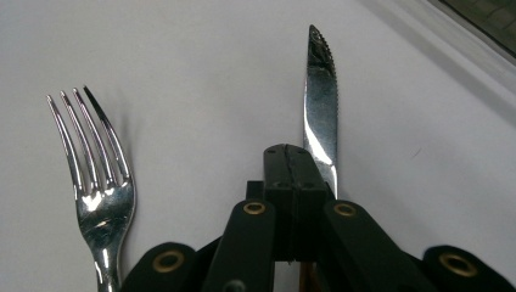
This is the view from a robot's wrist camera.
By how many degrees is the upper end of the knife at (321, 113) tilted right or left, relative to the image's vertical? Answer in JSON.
{"direction": "left", "degrees": 3}
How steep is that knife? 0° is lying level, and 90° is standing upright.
0 deg
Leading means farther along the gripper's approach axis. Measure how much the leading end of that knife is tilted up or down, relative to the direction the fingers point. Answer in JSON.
{"direction": "up", "degrees": 52}
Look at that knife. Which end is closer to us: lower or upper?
Lower
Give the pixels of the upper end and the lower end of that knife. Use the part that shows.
(316, 25) and (326, 196)
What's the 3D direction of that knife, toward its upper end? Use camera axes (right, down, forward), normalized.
x=0.03, y=-0.94, z=0.35
